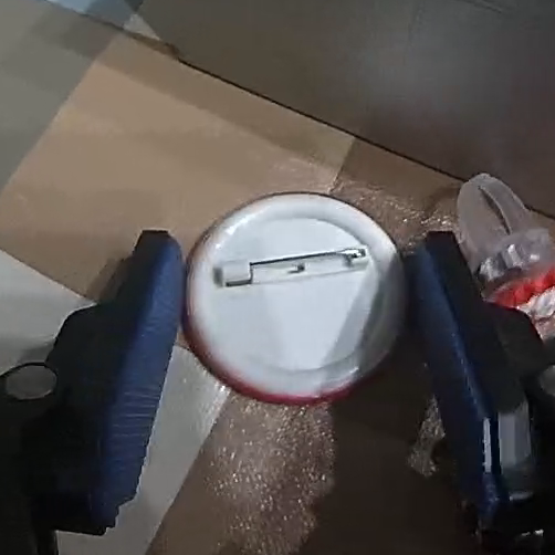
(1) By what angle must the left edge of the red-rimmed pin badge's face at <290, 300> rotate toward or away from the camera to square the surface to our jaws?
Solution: 0 degrees
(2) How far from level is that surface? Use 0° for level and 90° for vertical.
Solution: 2 degrees
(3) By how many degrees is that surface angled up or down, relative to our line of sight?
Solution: 16 degrees up
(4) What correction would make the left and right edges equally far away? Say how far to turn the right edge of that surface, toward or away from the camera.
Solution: 0 degrees
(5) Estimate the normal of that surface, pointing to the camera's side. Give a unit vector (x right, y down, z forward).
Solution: [-0.02, -0.31, -0.95]
